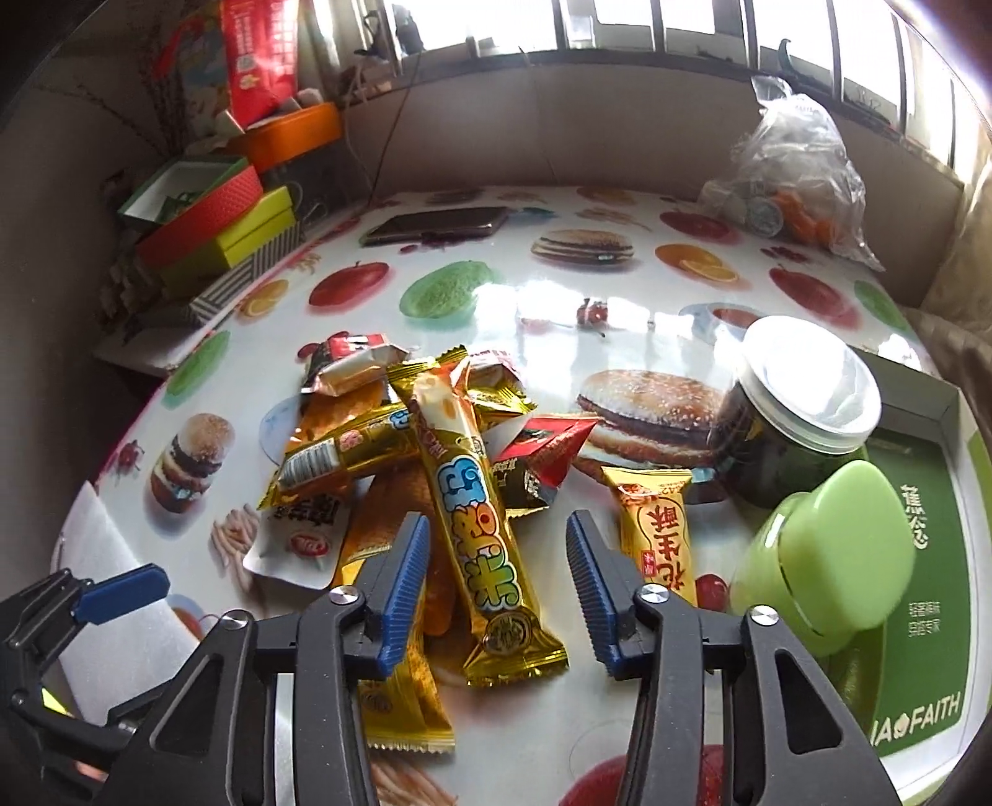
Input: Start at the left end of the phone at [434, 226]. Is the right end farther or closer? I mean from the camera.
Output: closer
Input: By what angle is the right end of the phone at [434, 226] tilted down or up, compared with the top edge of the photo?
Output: up by 6 degrees
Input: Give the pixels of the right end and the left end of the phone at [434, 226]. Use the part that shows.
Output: [509, 221] and [359, 236]
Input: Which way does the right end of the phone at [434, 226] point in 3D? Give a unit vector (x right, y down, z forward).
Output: (0.95, 0.09, -0.28)
